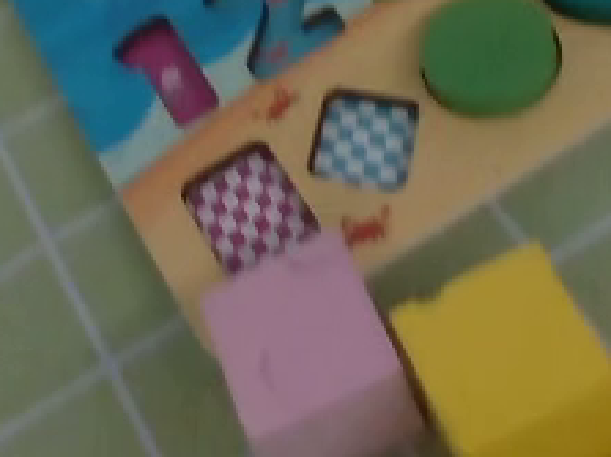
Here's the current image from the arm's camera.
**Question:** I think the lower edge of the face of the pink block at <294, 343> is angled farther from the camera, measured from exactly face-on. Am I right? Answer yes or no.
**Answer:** No

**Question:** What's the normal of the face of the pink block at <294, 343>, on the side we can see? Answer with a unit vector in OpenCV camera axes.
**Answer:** [-0.24, -0.46, -0.86]

